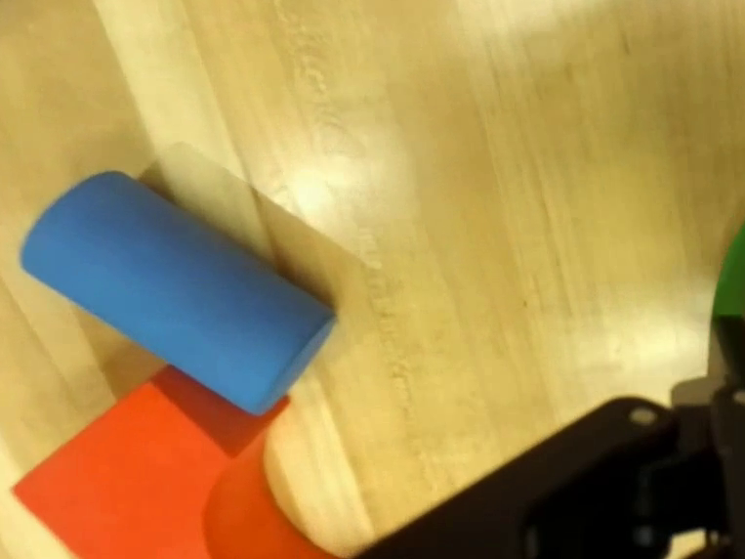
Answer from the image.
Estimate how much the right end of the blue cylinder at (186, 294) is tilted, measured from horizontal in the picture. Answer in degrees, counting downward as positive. 33
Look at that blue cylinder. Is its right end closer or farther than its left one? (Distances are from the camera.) closer
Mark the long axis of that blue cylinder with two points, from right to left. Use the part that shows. (303, 369) and (50, 207)
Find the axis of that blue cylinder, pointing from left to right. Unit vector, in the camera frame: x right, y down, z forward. [0.81, 0.58, -0.09]
